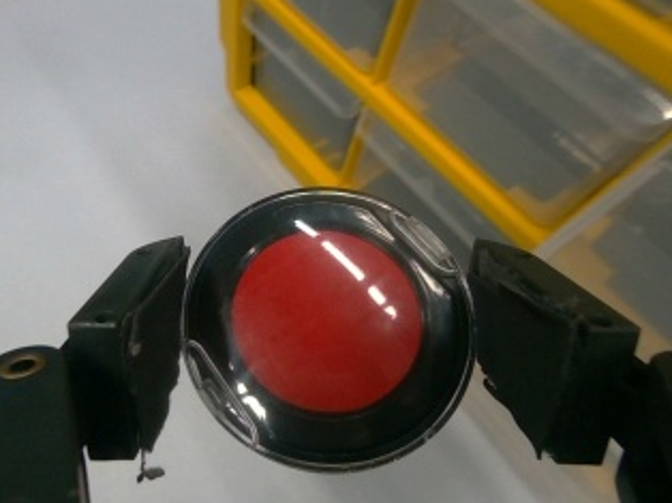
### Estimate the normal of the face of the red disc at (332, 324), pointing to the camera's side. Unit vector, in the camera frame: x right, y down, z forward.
(0.09, -0.45, -0.89)

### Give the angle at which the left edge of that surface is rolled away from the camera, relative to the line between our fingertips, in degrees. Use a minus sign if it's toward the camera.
2

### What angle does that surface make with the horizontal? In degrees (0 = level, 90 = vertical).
6°.

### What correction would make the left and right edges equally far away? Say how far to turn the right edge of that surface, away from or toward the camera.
Turn it toward the camera by 5°.

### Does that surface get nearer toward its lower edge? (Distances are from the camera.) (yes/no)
Yes.

